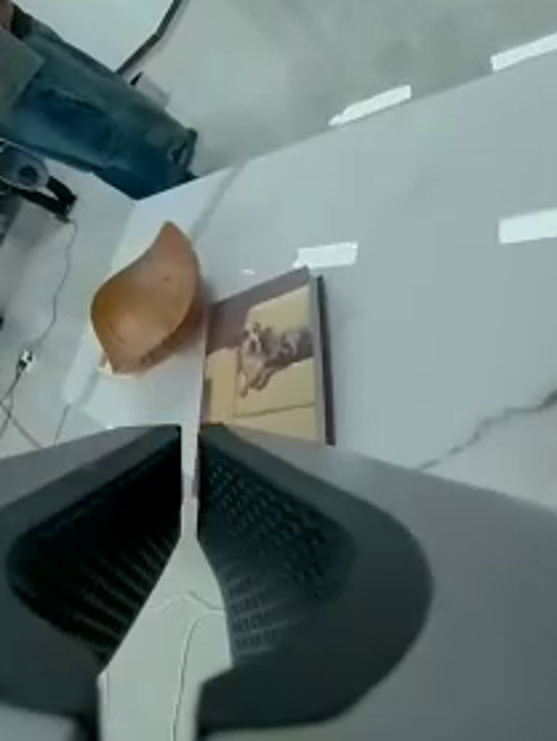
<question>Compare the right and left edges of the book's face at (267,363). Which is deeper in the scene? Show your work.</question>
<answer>Normal (right, down, forward): (-0.60, -0.23, -0.77)
Result: the left edge</answer>
